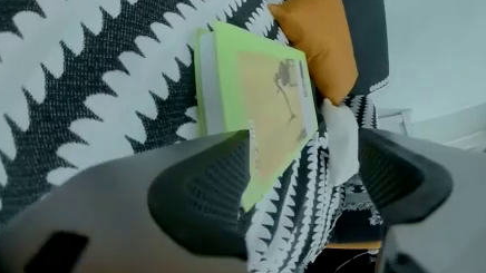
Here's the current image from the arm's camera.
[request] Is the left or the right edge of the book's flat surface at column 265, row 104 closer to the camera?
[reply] the left edge
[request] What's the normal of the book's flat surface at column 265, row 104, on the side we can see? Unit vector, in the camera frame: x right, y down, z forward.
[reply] x=0.75, y=0.02, z=-0.66
